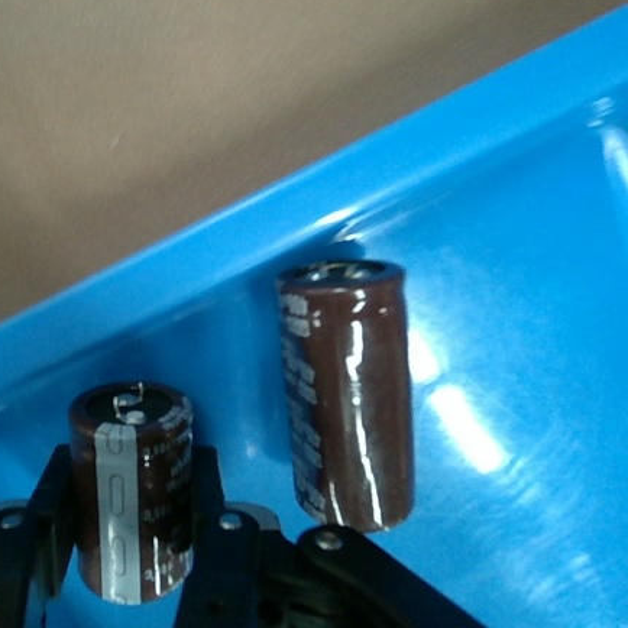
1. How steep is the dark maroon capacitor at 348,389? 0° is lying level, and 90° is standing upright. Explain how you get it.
Ends: upper 343,260; lower 352,529
Axis, lower to upper (right, down, forward): [-0.04, -0.95, -0.31]
Up: [0.21, 0.26, -0.94]
Result: 2 degrees
